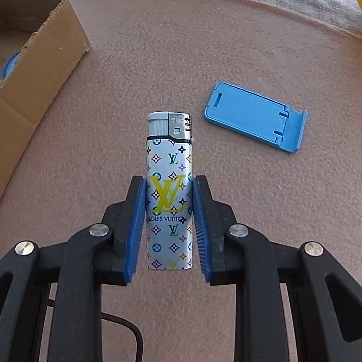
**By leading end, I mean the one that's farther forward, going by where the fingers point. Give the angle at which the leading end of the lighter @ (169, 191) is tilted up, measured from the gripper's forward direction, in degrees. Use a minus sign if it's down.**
59

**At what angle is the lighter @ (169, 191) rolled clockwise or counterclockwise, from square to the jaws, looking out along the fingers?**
1° clockwise

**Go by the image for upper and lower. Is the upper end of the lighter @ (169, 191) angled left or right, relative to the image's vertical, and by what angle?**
1° right

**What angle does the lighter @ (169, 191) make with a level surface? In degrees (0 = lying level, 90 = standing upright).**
10°

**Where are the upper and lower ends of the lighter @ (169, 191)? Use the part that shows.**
(171, 112) and (167, 270)

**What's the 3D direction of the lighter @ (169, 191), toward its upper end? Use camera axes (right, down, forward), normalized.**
[0.02, -1.00, 0.03]

